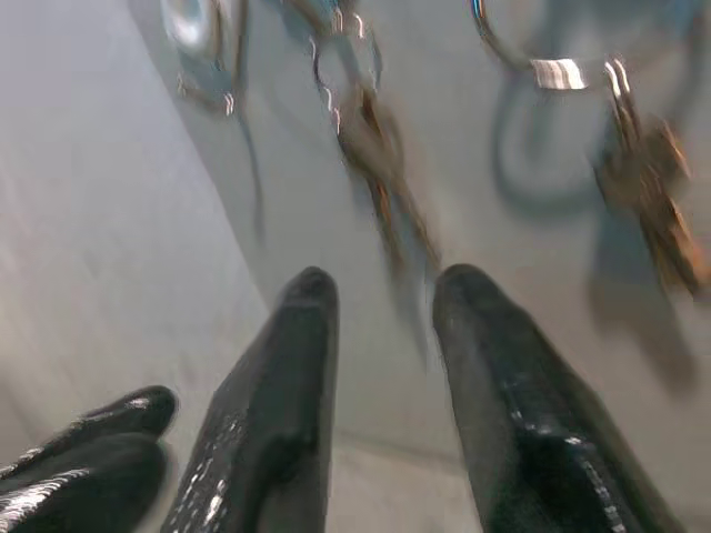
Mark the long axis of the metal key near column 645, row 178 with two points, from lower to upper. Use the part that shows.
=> column 686, row 294 and column 605, row 64
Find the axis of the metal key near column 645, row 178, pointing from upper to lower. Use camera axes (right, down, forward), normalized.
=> [0.36, 0.93, 0.05]
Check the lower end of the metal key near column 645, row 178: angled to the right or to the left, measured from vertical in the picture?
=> right
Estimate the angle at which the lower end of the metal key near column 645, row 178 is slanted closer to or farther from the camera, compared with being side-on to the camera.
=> 5° farther
